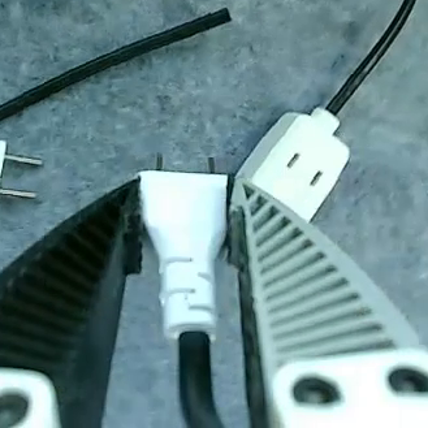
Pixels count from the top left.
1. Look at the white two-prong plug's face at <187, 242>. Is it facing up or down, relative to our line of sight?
Up
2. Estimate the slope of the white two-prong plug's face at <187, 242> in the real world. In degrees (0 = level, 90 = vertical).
48 degrees
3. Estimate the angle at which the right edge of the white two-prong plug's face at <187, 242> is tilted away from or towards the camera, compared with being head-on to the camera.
Away by 1 degree
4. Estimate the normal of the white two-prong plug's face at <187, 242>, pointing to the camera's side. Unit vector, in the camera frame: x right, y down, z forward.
(0.04, -0.61, -0.79)
